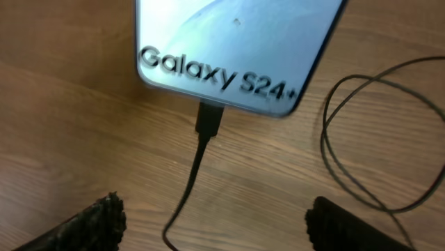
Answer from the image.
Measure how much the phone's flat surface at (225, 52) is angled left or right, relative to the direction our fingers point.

Left by 8°

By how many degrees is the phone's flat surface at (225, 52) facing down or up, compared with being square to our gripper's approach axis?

Down by 7°

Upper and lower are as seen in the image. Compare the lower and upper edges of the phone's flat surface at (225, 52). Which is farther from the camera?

The lower edge

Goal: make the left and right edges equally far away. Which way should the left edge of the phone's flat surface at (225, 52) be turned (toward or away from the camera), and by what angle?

Turn it toward the camera by 8°

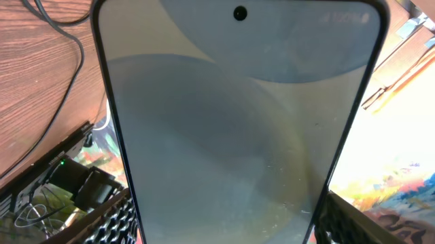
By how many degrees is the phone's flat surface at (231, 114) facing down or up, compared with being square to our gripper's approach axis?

0°

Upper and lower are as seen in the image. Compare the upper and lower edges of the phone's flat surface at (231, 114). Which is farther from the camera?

The lower edge

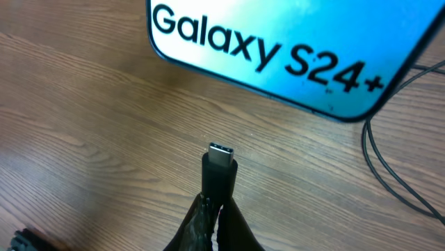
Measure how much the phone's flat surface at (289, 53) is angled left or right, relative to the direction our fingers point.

Left by 24°

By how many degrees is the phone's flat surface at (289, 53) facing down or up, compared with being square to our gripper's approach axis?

Down by 7°

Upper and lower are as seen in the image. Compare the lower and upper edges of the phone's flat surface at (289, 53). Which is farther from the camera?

The lower edge

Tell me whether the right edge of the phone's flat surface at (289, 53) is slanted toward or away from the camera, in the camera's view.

Toward the camera

